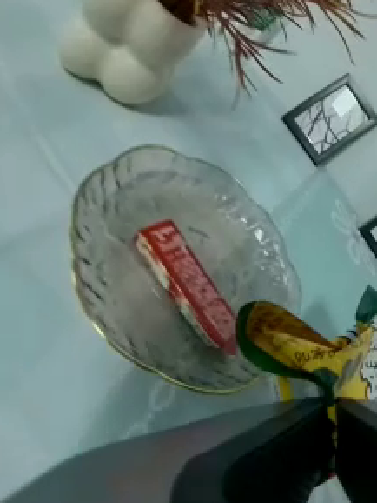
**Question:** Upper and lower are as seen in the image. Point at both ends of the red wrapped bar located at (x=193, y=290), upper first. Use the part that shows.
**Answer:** (x=151, y=224) and (x=236, y=351)

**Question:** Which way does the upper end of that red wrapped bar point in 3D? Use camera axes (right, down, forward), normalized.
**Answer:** (-0.52, -0.84, 0.18)

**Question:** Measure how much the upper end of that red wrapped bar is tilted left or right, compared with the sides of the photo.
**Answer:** Left by 34 degrees

